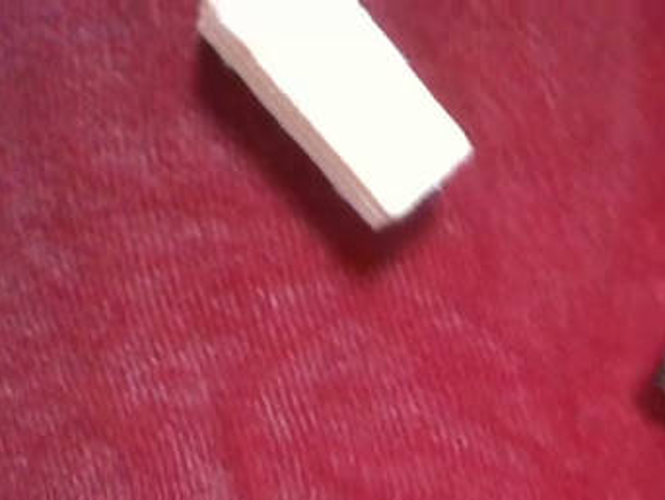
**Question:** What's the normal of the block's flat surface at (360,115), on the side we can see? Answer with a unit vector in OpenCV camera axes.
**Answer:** [0.11, -0.07, -0.99]

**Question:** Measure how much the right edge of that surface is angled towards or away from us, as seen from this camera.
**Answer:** Away from us by 8°.

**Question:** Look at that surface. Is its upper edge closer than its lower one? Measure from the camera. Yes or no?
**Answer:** No.

